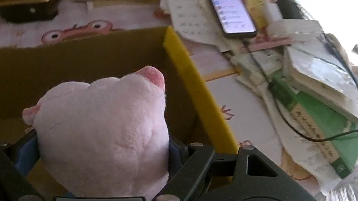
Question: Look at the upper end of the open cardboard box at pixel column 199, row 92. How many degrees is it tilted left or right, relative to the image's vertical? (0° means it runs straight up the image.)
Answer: Left by 26°.

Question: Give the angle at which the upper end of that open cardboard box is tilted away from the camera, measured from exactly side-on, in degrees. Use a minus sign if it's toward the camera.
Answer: 38

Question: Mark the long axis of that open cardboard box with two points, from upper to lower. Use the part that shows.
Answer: column 164, row 29 and column 228, row 157

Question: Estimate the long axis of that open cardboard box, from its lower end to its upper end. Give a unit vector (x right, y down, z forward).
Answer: (-0.32, -0.75, 0.57)

